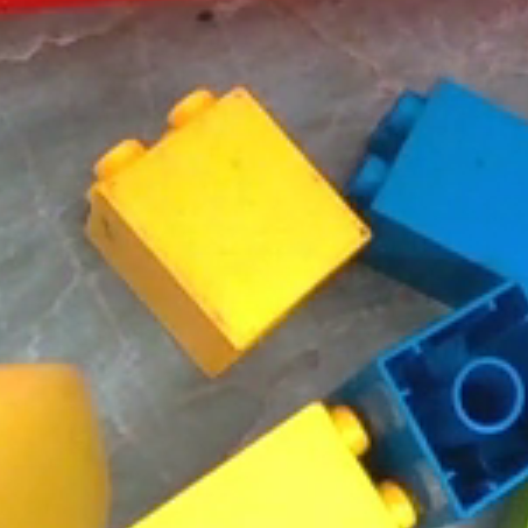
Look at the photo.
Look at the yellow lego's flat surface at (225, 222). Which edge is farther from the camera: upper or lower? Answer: the upper edge
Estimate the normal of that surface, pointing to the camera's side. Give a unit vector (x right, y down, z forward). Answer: [0.15, -0.23, -0.96]
